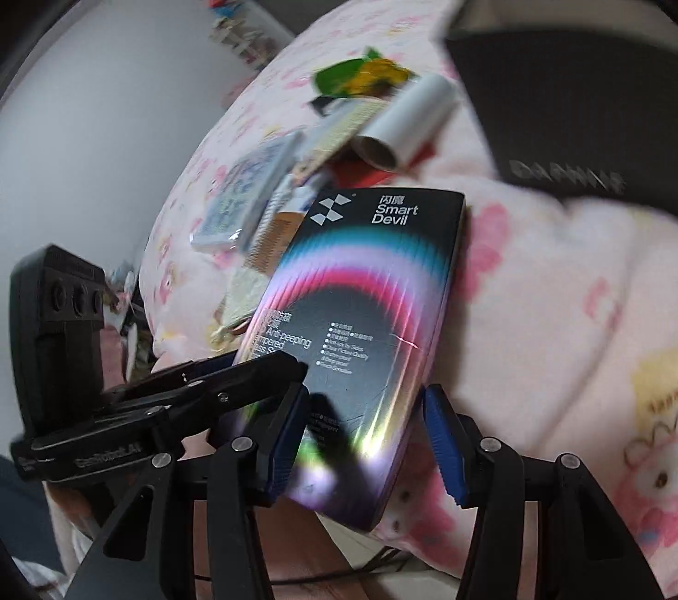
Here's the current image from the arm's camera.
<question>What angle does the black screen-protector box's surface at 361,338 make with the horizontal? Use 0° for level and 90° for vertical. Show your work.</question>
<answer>Normal (right, down, forward): x=-0.37, y=-0.42, z=-0.83
Up: x=-0.59, y=-0.32, z=-0.74
Result: 15°.</answer>
